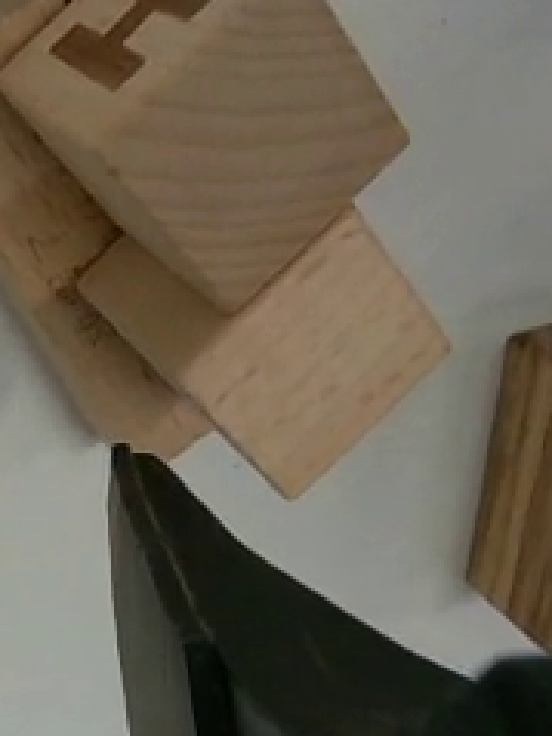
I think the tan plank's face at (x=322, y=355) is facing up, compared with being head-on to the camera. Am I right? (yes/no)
No.
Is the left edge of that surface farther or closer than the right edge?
Closer.
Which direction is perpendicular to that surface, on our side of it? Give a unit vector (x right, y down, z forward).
x=0.52, y=0.44, z=-0.74
